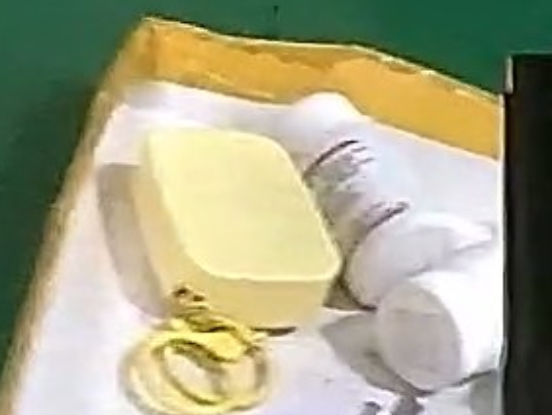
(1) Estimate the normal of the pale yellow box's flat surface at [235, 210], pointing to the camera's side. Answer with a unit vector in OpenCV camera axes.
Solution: (0.35, -0.72, -0.60)
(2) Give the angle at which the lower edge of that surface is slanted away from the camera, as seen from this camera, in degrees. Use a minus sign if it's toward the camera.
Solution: -49
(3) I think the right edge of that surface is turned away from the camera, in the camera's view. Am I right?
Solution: yes
